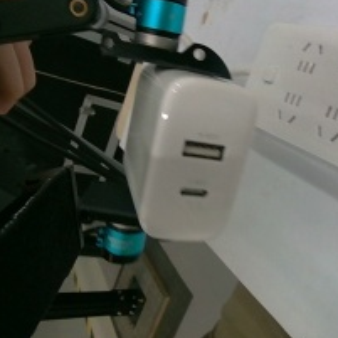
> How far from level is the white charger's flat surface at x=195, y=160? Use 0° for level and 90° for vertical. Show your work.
Normal (right, down, forward): (0.15, 0.37, -0.92)
Up: (-0.85, -0.16, -0.50)
Result: 74°.
